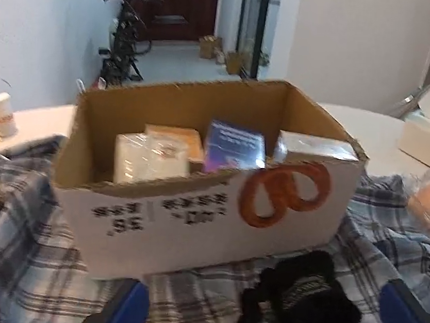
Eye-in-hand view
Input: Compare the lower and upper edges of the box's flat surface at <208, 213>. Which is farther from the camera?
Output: lower
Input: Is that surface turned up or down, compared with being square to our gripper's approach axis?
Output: down
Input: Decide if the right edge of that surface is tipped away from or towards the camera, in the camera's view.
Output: away
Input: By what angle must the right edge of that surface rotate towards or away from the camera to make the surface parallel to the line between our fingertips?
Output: turn it 18° towards the camera
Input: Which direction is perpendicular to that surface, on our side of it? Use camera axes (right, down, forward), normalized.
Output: [0.21, 0.56, -0.80]
